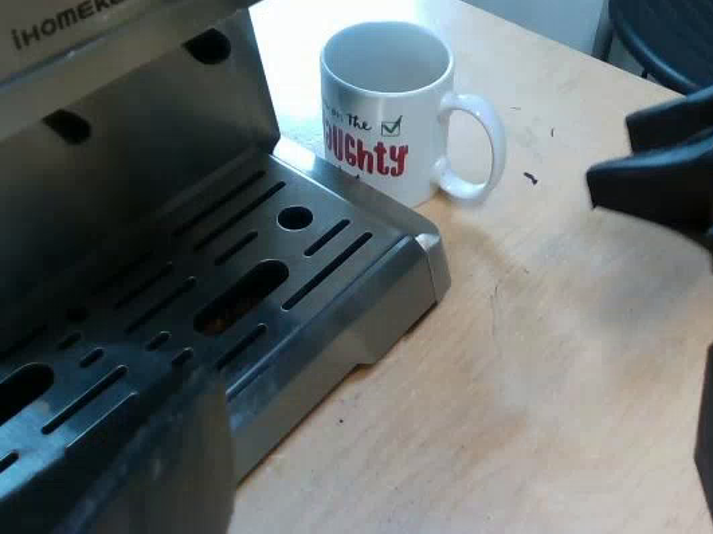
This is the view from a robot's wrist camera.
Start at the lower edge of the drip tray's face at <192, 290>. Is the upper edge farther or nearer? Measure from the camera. Farther
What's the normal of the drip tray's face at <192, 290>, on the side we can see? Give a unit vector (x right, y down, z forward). [-0.01, -0.66, -0.75]
